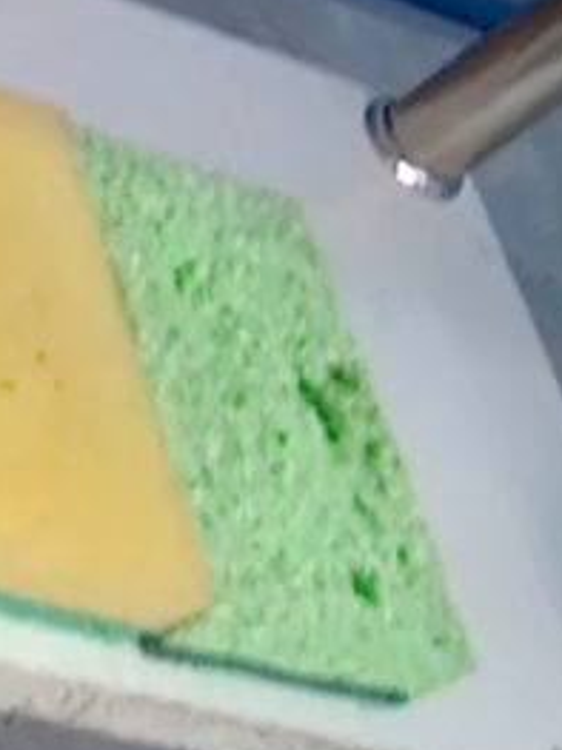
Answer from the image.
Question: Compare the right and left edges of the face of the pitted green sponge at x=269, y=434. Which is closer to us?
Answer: Left.

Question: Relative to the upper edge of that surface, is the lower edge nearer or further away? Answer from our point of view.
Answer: Nearer.

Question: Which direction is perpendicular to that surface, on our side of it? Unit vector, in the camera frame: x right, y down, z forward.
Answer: x=0.72, y=-0.52, z=-0.47

